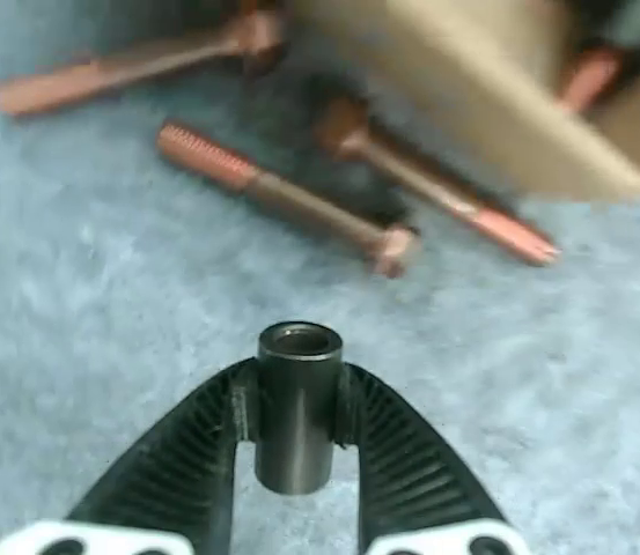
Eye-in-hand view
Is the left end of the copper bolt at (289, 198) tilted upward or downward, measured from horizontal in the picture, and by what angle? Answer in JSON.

{"direction": "up", "degrees": 26}

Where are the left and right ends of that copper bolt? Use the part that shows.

(158, 134) and (411, 258)

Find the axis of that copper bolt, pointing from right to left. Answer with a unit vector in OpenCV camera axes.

(-0.90, -0.44, 0.00)

